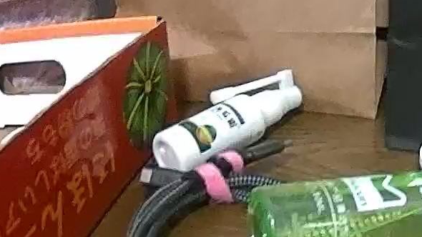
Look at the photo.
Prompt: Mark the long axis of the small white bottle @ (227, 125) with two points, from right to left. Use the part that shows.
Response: (300, 91) and (155, 161)

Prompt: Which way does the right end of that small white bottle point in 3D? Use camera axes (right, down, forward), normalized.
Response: x=0.74, y=-0.34, z=0.58

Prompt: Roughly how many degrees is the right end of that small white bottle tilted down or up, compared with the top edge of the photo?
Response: 26 deg up

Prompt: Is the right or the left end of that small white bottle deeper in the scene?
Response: the right end

